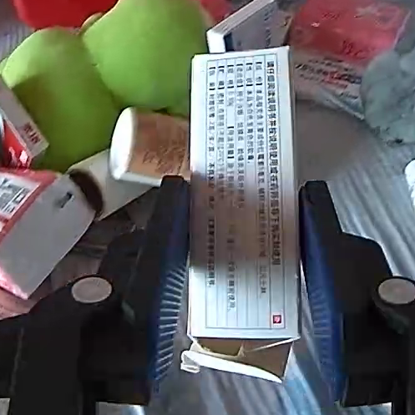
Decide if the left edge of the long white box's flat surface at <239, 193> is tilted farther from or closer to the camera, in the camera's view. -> farther from the camera
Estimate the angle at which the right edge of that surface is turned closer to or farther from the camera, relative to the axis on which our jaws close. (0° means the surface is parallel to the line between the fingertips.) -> closer to the camera by 11 degrees
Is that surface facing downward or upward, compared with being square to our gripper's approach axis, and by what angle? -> upward by 40 degrees
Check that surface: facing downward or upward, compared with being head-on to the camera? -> upward
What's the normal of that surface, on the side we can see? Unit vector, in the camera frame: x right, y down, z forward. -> x=-0.23, y=-0.15, z=-0.96
